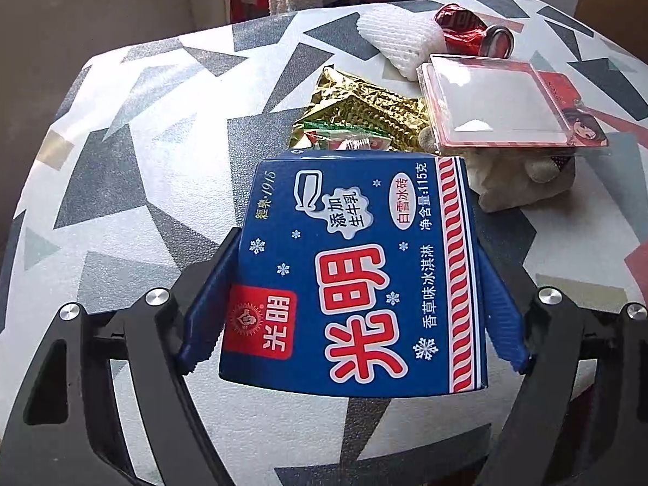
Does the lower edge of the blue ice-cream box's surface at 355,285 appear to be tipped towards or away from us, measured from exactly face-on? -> towards us
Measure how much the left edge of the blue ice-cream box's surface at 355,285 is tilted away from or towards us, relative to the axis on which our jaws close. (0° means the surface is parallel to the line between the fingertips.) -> away from us by 4°
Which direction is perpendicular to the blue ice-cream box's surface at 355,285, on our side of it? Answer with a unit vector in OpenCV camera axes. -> x=-0.13, y=-0.36, z=-0.92
